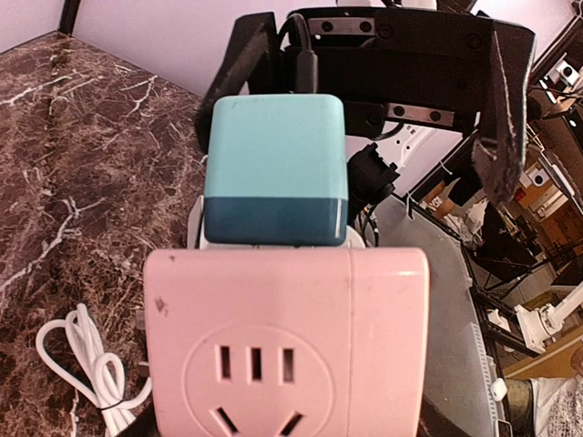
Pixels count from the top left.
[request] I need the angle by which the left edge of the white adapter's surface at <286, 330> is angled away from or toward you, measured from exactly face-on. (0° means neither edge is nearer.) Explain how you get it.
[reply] Normal (right, down, forward): [-0.03, -0.12, -0.99]
Result: 3° away from me
